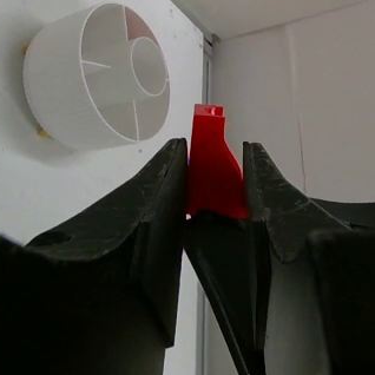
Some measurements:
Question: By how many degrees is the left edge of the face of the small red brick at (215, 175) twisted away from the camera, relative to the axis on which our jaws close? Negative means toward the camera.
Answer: -5

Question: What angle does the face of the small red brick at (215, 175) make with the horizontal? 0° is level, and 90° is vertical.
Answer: 62 degrees

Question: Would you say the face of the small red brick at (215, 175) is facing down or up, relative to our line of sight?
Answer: Down

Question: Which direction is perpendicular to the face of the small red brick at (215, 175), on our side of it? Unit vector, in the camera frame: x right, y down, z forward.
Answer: (-0.01, 0.17, -0.99)

